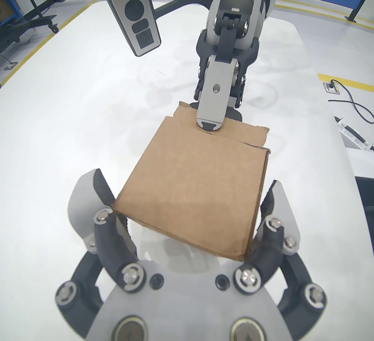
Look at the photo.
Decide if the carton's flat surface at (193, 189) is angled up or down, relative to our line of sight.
Up.

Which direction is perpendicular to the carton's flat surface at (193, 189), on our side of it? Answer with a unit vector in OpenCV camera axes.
(0.01, -0.47, -0.89)

